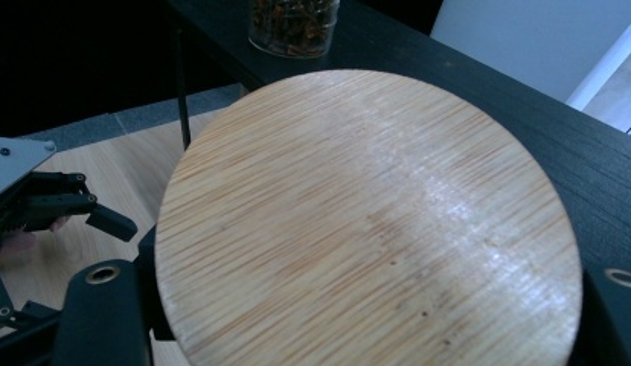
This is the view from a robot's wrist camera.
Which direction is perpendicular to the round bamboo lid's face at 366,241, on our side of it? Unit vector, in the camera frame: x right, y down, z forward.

x=0.04, y=-0.51, z=-0.86

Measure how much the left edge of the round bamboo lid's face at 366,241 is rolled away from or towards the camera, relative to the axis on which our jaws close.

towards by 1°

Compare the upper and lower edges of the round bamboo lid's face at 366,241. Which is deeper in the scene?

upper

